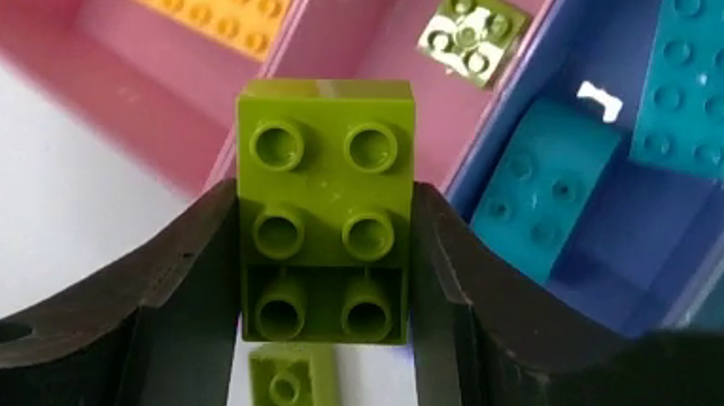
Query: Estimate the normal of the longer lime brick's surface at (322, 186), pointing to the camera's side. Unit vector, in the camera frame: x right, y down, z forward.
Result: [-0.02, 0.25, -0.97]
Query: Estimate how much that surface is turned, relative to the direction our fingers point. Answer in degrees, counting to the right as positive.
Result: -2
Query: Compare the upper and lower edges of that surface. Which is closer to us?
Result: the upper edge
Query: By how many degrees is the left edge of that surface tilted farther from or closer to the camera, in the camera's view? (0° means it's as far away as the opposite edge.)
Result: farther from the camera by 4°
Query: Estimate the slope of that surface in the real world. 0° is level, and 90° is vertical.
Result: 22°
